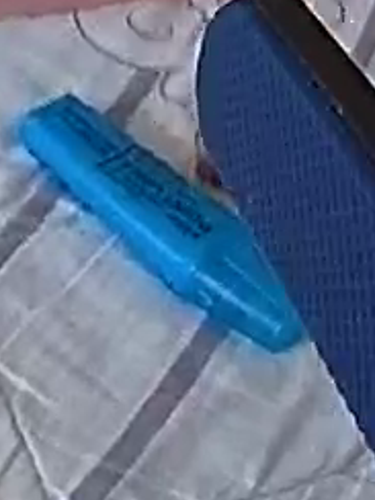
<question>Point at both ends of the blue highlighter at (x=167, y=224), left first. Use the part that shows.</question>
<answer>(x=33, y=104) and (x=300, y=342)</answer>
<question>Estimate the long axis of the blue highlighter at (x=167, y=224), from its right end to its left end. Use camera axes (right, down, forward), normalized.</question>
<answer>(-0.68, -0.62, 0.39)</answer>
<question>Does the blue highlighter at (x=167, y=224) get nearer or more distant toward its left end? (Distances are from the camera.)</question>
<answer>More distant</answer>
